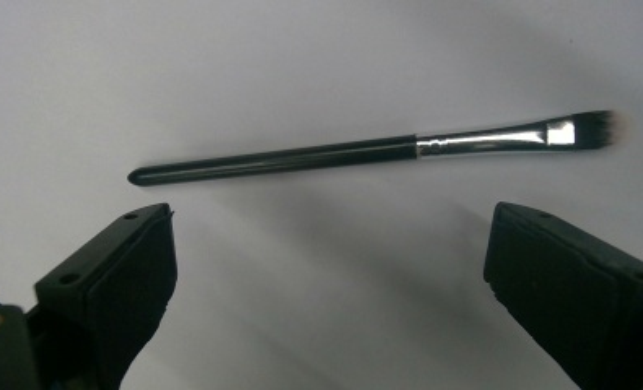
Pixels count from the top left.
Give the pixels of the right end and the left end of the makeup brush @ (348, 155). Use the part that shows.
(617, 128) and (127, 177)
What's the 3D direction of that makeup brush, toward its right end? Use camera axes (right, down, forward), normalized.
(0.98, -0.07, -0.19)
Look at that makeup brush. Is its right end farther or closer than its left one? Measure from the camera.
Closer.
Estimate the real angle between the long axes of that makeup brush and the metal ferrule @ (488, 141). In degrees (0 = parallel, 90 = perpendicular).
1 degree.
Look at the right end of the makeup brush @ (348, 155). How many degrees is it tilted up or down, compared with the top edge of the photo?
Up by 6 degrees.
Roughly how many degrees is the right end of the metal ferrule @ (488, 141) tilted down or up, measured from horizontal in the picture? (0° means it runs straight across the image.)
Up by 5 degrees.
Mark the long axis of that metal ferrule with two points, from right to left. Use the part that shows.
(575, 134) and (417, 147)
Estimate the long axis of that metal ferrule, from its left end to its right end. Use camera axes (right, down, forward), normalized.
(0.98, -0.06, -0.19)
